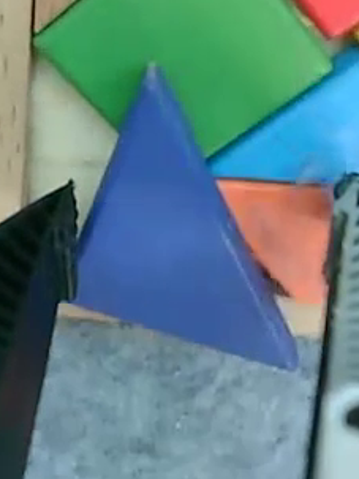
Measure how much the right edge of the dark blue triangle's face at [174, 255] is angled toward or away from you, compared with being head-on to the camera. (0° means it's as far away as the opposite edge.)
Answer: Away by 1°
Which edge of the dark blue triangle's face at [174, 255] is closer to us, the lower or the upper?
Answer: Upper
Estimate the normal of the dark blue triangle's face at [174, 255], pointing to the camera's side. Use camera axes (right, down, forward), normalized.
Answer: (0.02, 0.59, -0.81)
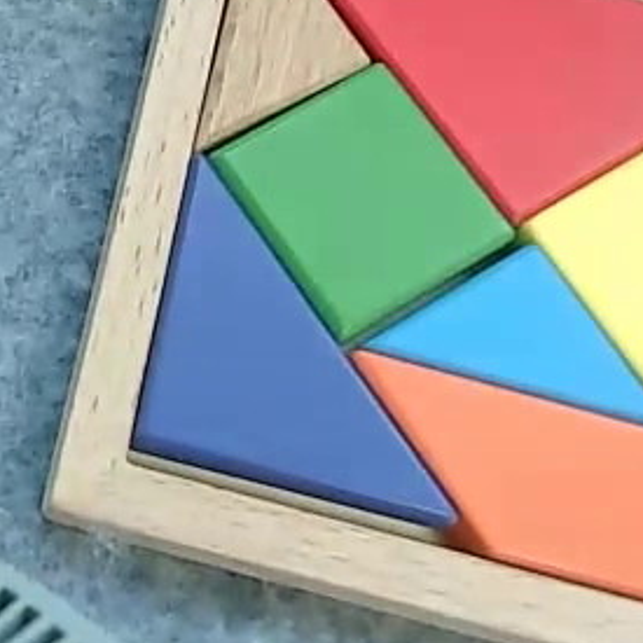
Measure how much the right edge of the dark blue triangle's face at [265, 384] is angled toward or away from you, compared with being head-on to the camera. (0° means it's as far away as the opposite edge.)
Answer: Away by 18°
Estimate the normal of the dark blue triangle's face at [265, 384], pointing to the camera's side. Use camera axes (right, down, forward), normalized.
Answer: (0.34, -0.31, -0.89)
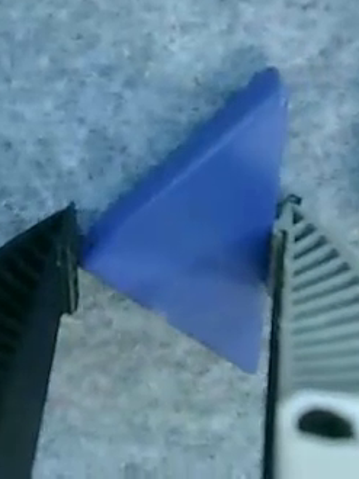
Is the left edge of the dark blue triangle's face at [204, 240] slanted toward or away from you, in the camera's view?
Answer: Toward
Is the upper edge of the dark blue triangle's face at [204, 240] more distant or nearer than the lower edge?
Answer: Nearer
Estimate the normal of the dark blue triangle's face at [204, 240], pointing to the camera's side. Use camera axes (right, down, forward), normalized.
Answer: (0.14, 0.67, -0.73)
